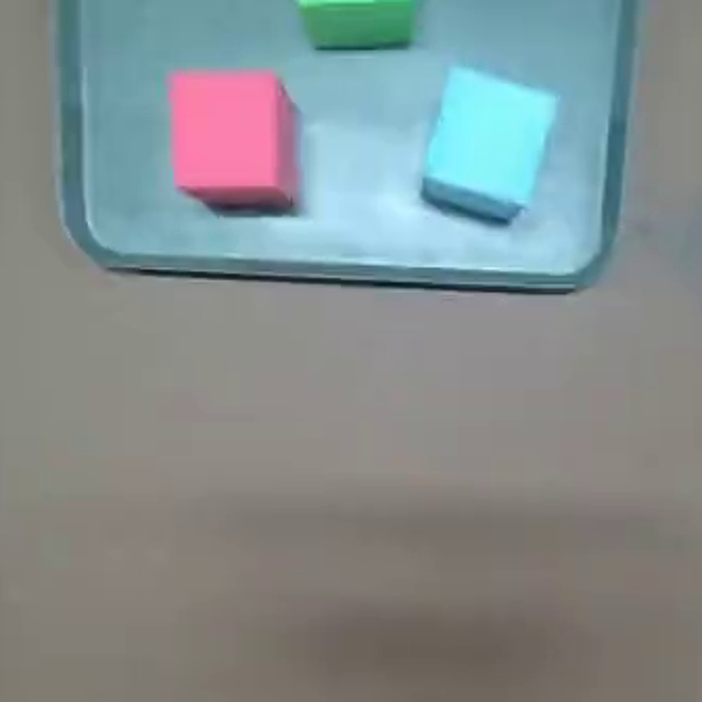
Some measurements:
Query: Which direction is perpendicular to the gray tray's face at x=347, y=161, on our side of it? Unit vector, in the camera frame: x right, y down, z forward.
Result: (-0.09, 0.00, -1.00)
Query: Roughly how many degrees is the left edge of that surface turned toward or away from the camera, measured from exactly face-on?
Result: 5° away
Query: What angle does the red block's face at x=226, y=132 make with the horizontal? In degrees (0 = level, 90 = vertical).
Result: 1°
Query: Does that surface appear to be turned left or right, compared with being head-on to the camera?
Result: Left
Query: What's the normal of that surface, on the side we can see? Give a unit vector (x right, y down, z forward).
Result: (-0.10, 0.00, -0.99)
